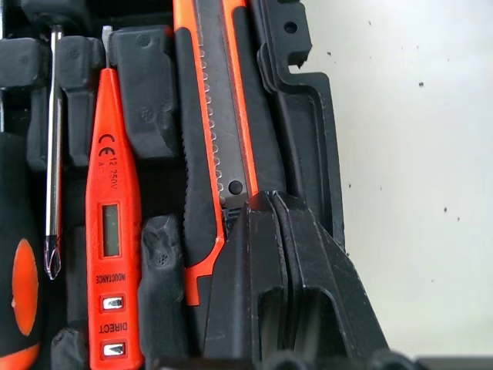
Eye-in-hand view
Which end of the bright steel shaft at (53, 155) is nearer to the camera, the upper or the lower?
the lower end
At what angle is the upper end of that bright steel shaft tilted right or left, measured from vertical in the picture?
1 deg right
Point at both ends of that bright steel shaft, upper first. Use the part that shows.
(56, 25) and (52, 279)
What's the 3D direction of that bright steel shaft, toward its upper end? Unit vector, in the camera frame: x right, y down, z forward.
[-0.06, -0.99, 0.11]
